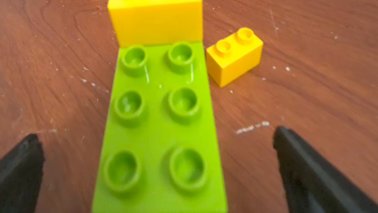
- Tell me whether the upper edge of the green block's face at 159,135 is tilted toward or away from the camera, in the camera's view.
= Away
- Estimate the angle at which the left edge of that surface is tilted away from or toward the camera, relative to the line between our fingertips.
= 7 degrees away
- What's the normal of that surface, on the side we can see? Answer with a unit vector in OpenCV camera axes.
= x=-0.04, y=-0.51, z=-0.86
